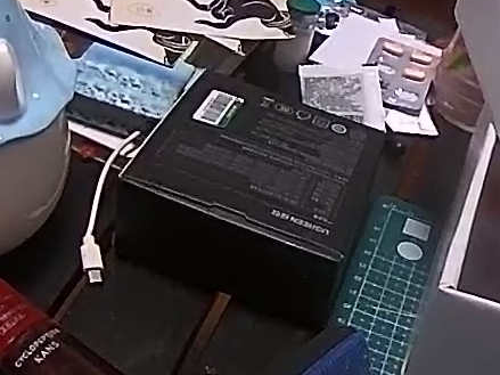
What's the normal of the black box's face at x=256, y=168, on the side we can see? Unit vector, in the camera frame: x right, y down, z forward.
(0.15, -0.77, -0.62)

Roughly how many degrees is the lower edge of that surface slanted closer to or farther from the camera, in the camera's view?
52 degrees closer

